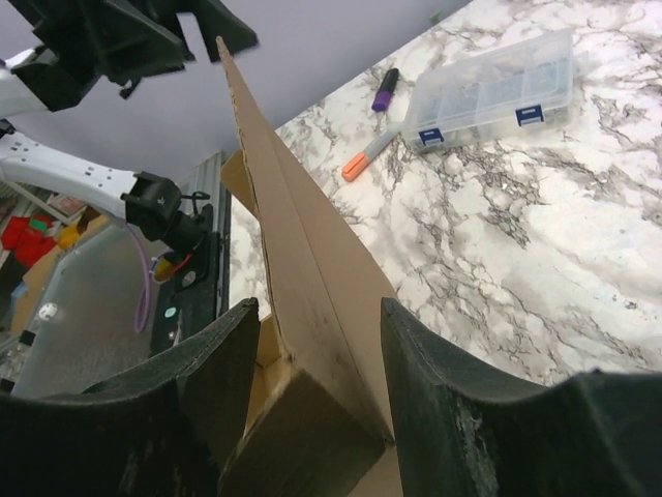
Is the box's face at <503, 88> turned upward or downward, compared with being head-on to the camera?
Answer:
Up
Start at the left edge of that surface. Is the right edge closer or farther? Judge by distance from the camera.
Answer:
Closer
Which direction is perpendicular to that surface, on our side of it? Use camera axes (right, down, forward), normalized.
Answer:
(-0.51, -0.57, -0.64)
